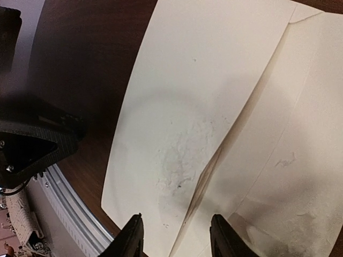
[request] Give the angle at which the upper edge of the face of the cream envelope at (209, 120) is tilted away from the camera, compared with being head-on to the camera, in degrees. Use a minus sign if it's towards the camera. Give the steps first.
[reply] Normal (right, down, forward): (-0.55, 0.08, -0.83)
Result: -3
